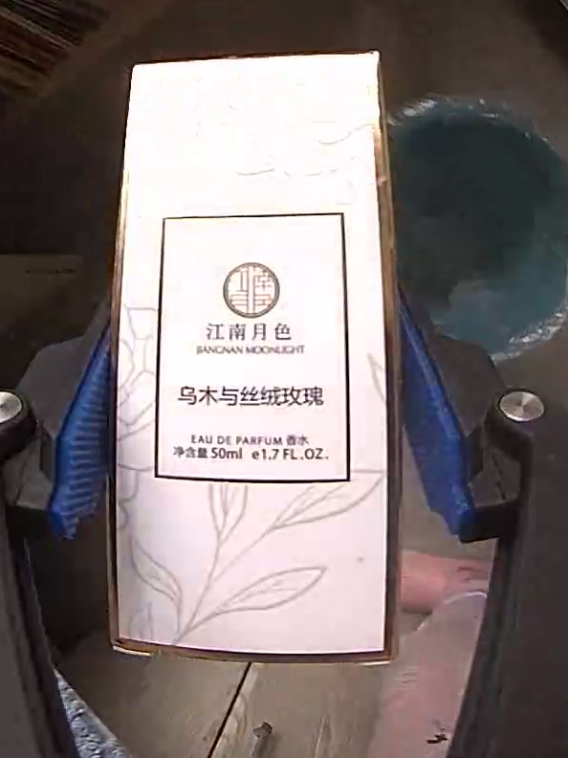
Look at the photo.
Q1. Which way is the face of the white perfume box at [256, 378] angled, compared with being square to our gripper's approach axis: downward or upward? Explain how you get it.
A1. Normal (right, down, forward): [-0.08, -0.02, -1.00]
Fingers: [-0.05, -0.60, 0.80]
Result: Upward.

